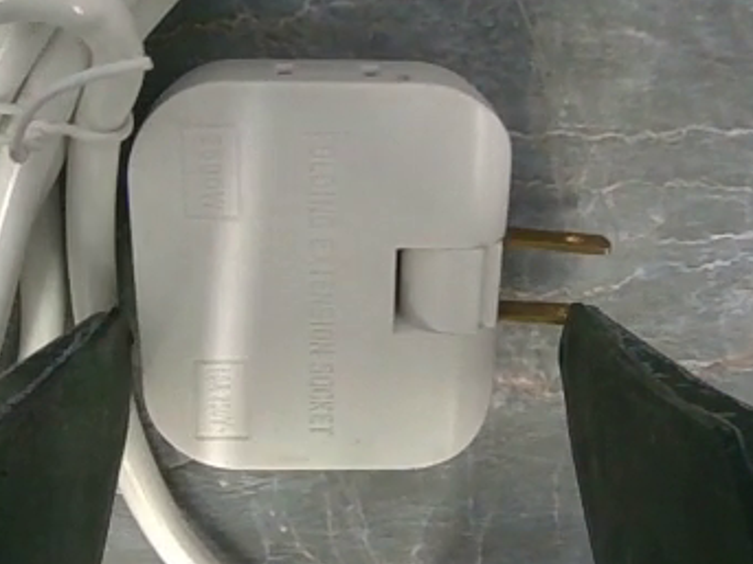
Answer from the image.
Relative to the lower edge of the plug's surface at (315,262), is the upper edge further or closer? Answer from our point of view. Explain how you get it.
Normal (right, down, forward): (0.04, 0.39, -0.92)
Result: Closer
